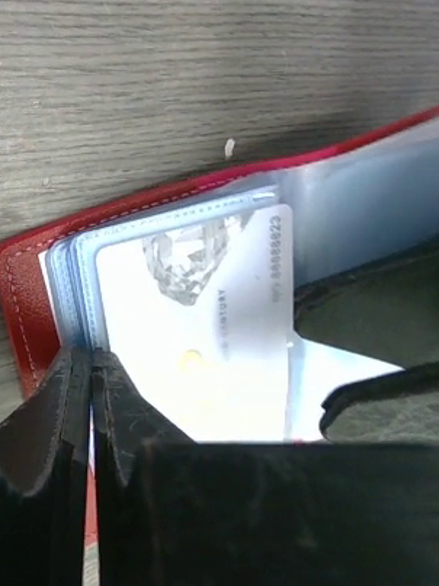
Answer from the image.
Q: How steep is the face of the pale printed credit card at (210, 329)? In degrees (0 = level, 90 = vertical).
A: 11 degrees
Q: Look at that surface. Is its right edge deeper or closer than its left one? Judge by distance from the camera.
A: Deeper
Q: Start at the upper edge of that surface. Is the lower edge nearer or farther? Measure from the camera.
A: Farther
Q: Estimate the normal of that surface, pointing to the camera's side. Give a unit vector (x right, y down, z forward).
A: [0.53, 0.34, -0.78]
